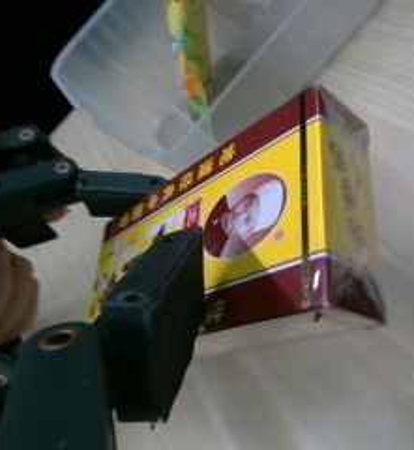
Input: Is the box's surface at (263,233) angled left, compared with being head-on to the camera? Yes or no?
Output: yes
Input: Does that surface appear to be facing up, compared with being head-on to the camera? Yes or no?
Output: yes
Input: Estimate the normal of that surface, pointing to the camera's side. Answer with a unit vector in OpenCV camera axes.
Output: (-0.75, -0.31, -0.58)
